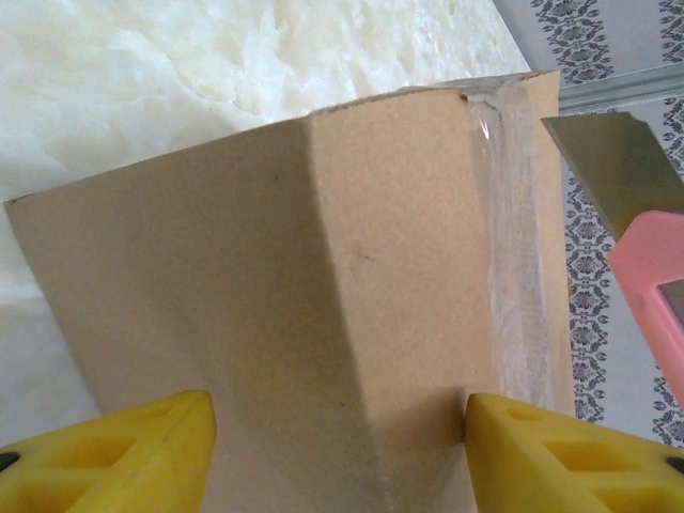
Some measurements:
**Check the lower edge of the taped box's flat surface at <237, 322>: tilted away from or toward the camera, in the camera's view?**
away

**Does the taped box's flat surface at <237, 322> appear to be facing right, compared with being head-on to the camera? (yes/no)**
no

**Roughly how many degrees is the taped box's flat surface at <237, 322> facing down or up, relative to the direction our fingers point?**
up by 1 degree

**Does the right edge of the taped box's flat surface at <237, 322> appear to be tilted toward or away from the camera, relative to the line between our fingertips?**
toward

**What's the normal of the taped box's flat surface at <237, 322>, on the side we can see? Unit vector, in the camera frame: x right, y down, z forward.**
[-0.60, 0.33, -0.73]

